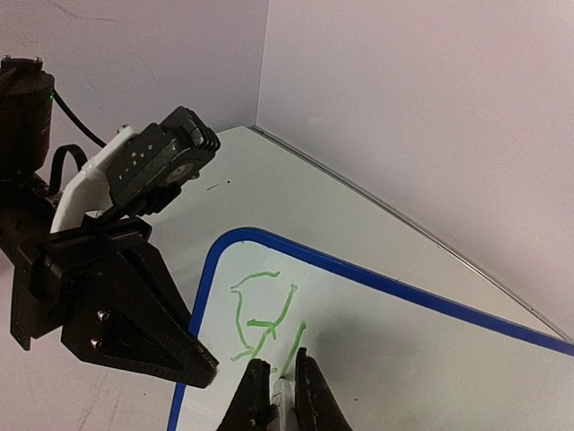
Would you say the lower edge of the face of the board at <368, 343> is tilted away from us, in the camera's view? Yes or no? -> yes
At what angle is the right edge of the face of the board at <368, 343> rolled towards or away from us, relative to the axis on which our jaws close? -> 15° towards
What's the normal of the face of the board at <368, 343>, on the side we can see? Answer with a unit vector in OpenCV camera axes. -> (-0.25, 0.10, -0.96)
